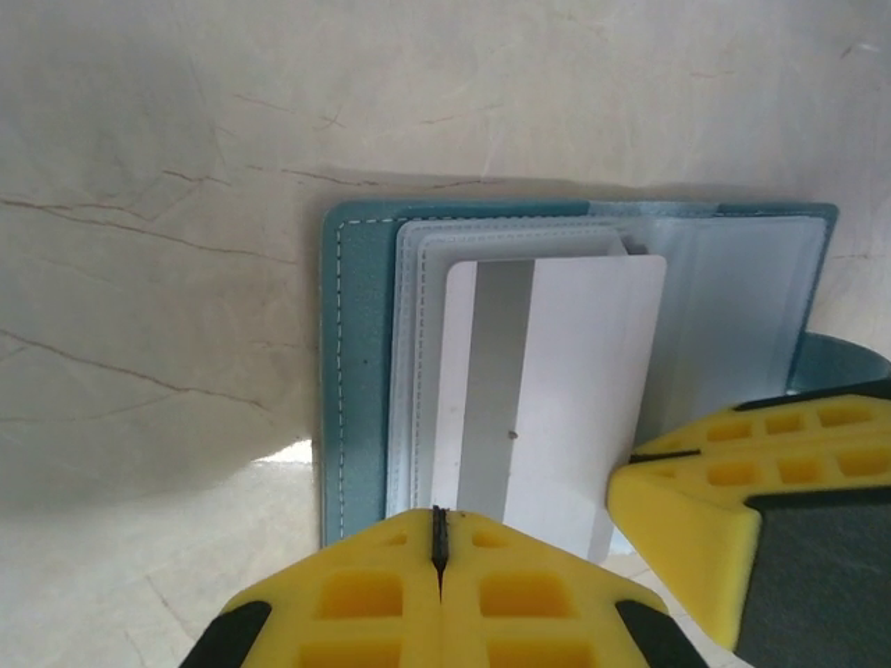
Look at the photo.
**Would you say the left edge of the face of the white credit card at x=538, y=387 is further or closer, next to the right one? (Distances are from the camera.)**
closer

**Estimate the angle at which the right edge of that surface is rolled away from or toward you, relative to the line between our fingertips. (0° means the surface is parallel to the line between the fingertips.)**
away from me by 25 degrees

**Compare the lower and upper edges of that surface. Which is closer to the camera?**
the upper edge

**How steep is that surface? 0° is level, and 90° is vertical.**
4 degrees

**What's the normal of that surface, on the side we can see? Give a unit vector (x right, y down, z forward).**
[0.43, 0.29, -0.85]

